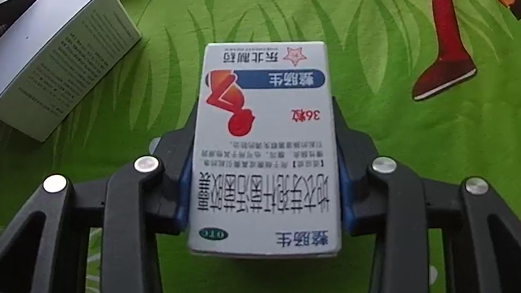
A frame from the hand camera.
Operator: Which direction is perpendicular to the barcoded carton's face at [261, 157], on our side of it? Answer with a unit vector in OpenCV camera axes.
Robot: (-0.10, -0.25, -0.96)
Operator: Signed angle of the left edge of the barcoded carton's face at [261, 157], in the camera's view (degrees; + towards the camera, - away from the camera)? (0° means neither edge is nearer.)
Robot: -5
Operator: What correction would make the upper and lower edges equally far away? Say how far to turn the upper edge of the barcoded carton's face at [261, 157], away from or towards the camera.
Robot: turn it 12° towards the camera
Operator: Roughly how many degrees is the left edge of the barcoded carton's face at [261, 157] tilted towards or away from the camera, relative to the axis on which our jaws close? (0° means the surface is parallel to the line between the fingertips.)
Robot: 5° away
